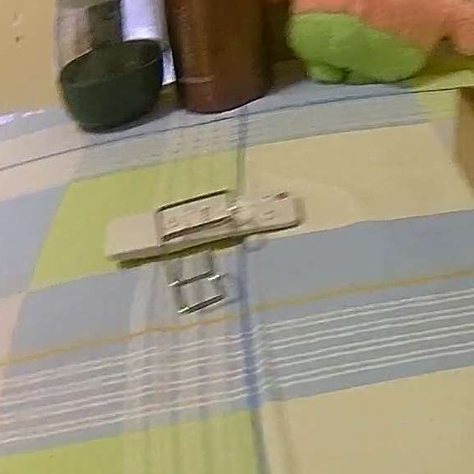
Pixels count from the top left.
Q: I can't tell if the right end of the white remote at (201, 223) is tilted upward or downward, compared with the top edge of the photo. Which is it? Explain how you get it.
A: Ends: right (300, 205); left (104, 245)
Result: up
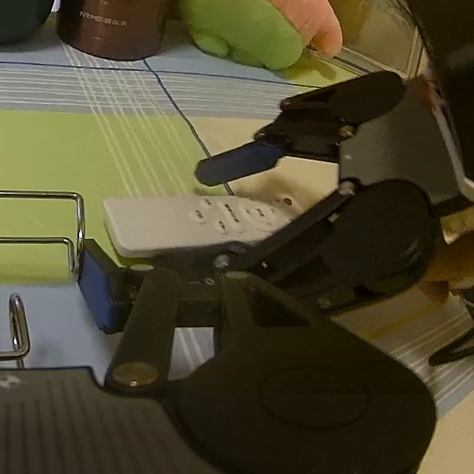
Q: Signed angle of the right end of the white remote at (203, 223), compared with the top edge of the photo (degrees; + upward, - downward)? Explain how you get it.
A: Ends: right (300, 213); left (104, 229)
Result: 4
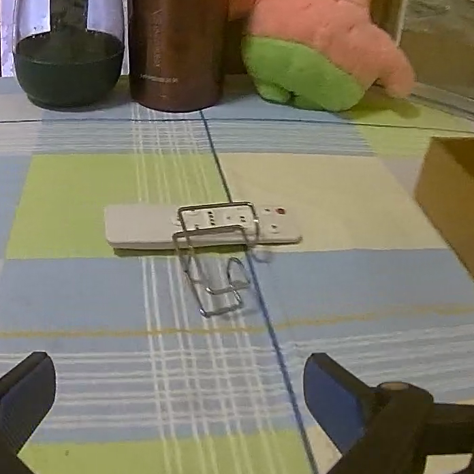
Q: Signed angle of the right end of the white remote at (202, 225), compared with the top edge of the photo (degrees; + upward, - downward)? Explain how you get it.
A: Ends: right (301, 222); left (104, 228)
Result: 2
